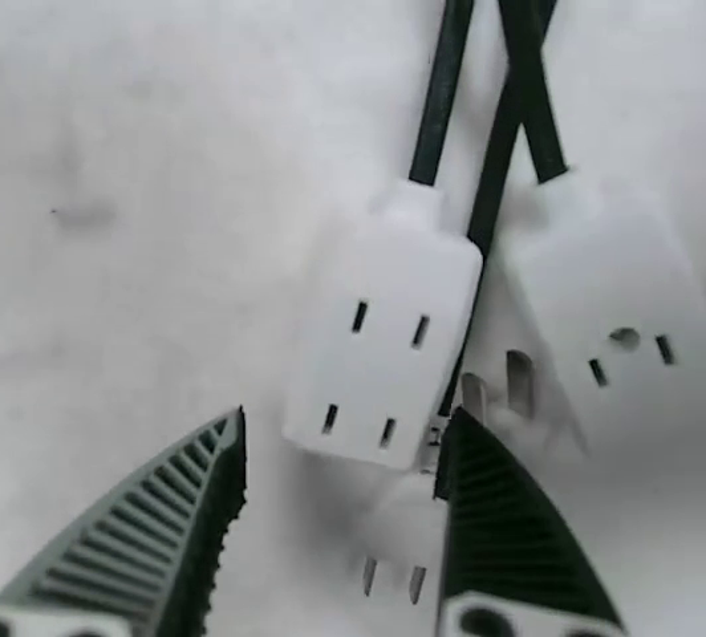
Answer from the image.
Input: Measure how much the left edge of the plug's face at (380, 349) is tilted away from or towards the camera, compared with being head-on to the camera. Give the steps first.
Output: Normal (right, down, forward): [0.07, 0.30, -0.95]
Result: towards the camera by 7 degrees
